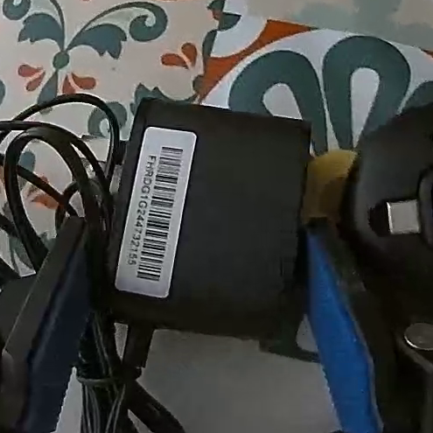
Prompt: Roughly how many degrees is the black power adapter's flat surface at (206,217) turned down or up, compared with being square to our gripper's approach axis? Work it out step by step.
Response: Normal (right, down, forward): (-0.03, -0.19, -0.98)
Fingers: (-0.03, -0.46, 0.89)
Result: Up by 38°

